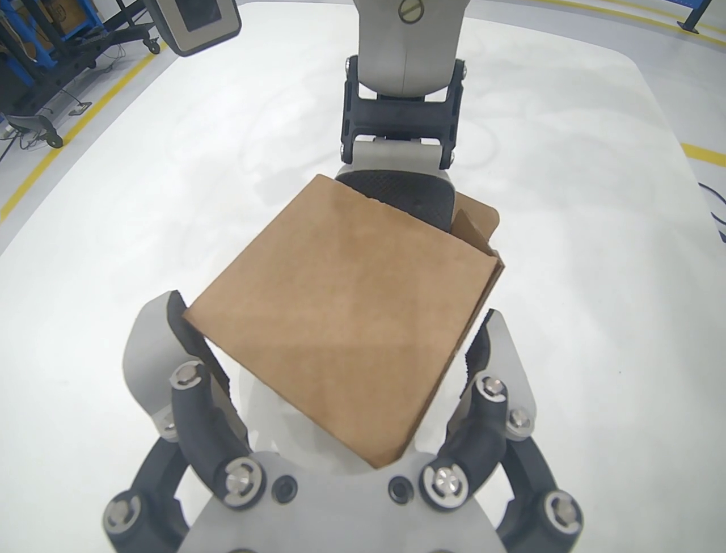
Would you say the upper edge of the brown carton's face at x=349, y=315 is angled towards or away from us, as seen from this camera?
Away from us

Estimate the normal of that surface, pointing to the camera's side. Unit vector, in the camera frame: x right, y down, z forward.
[0.05, -0.41, -0.91]

